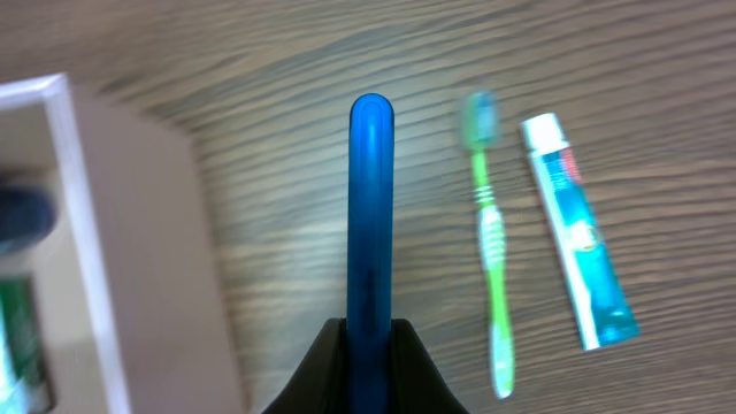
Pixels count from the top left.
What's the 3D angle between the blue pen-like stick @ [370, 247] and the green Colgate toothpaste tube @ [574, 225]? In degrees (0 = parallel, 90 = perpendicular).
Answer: 21 degrees
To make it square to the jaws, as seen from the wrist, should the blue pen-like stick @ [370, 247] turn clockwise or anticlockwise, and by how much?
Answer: Turn it anticlockwise by 1 degree
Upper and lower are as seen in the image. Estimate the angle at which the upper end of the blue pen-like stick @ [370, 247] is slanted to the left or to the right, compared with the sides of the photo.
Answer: Right by 1 degree
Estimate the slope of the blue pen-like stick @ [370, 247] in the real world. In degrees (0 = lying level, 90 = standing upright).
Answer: 0 degrees
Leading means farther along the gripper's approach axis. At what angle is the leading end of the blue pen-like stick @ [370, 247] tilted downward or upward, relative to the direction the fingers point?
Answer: Up by 63 degrees
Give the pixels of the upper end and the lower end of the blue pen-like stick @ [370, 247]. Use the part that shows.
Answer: [372, 94] and [368, 413]
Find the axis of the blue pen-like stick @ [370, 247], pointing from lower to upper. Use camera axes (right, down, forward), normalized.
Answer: x=0.01, y=-1.00, z=0.03
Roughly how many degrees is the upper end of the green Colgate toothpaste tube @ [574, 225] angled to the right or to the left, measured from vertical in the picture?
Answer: Left by 18 degrees
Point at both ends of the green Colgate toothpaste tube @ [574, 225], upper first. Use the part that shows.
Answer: [538, 115] and [614, 347]
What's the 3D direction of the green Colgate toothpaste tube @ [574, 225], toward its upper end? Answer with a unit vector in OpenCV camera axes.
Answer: x=-0.33, y=-0.94, z=-0.04
